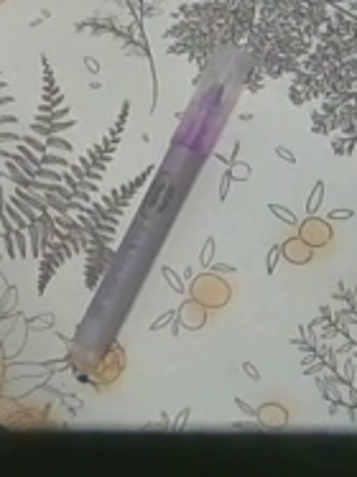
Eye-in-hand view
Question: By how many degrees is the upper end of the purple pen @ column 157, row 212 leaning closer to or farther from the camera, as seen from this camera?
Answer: farther from the camera by 5°

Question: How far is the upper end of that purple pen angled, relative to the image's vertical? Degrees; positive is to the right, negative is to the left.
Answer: 27

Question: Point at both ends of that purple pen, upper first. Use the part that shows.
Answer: column 240, row 48 and column 75, row 372

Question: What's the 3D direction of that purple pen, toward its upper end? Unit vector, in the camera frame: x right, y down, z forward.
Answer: x=0.44, y=-0.90, z=0.08

